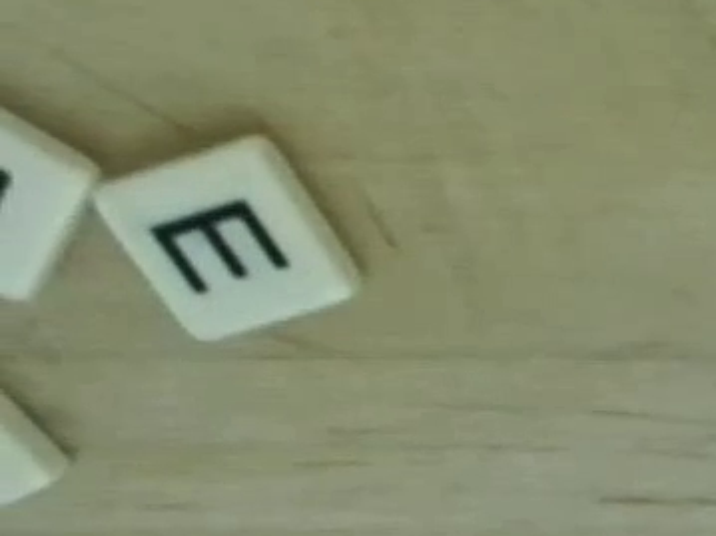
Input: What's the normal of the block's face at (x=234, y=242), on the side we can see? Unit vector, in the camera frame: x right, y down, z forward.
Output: [-0.41, 0.40, -0.82]
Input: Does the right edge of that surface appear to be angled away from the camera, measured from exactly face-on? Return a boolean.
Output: false
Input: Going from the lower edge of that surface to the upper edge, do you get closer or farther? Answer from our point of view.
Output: closer
